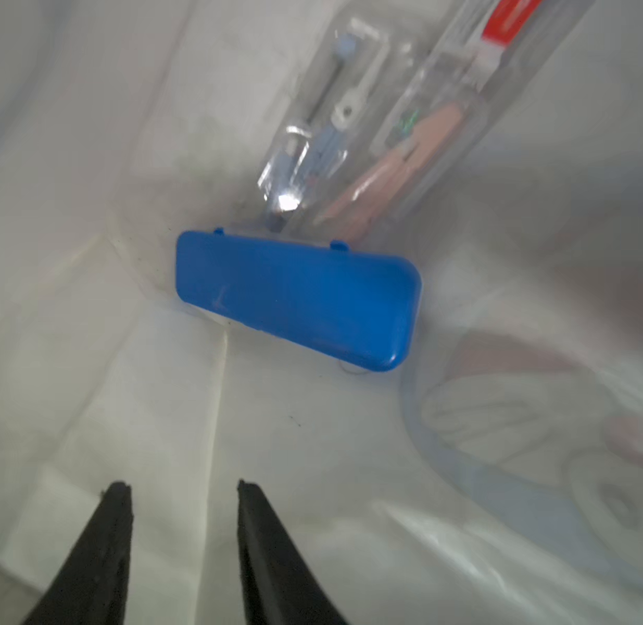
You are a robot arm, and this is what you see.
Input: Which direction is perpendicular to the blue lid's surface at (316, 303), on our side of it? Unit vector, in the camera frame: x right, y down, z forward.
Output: (-0.47, 0.10, -0.88)
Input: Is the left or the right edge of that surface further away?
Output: Left
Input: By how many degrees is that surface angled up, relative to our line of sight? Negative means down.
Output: -5
